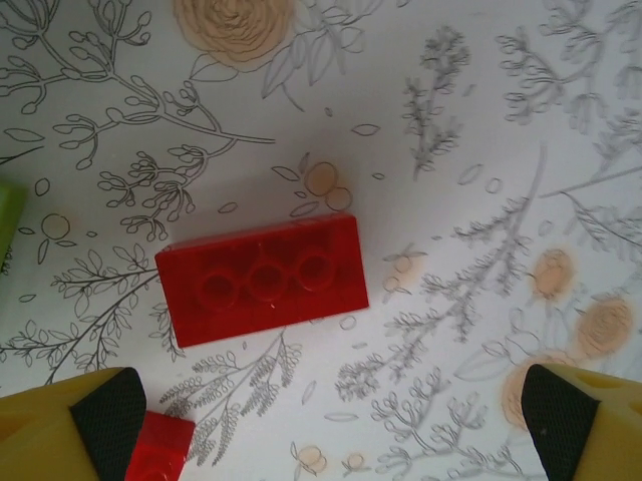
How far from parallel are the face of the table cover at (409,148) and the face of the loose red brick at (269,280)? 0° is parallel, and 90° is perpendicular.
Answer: 1°
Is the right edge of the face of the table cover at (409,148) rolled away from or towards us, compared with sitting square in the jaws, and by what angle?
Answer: 9° away from us
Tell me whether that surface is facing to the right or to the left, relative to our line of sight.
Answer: to the right
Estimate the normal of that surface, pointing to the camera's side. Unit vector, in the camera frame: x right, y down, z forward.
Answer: (0.14, 0.18, -0.97)
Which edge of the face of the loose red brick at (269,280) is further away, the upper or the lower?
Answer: the lower edge
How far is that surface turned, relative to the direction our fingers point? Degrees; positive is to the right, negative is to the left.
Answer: 9
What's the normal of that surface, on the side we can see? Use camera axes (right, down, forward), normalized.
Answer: (0.13, 0.16, -0.98)
